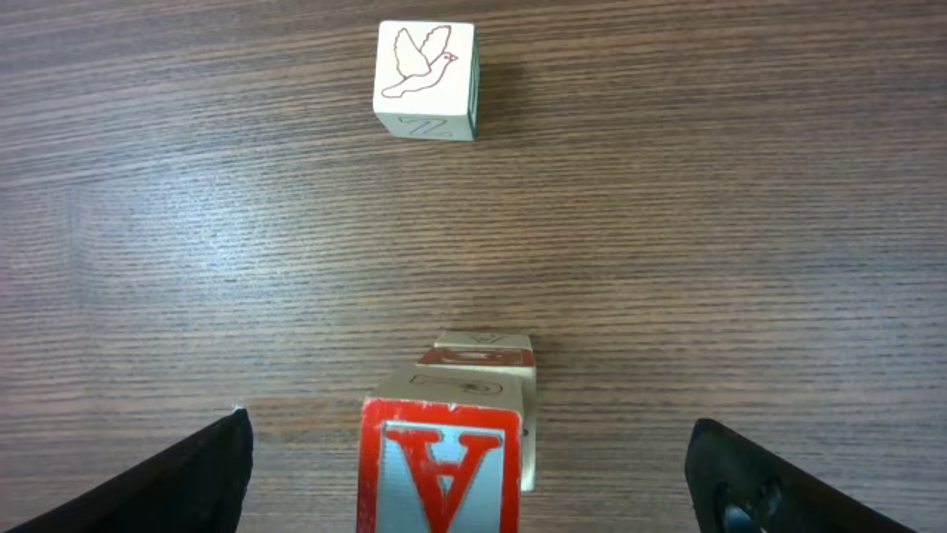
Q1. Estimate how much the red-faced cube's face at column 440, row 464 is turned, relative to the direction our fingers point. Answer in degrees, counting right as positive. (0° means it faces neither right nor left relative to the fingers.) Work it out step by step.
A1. Normal (right, down, forward): [-0.06, -0.04, -1.00]
Fingers: [0.00, -0.42, 0.91]
Result: -4

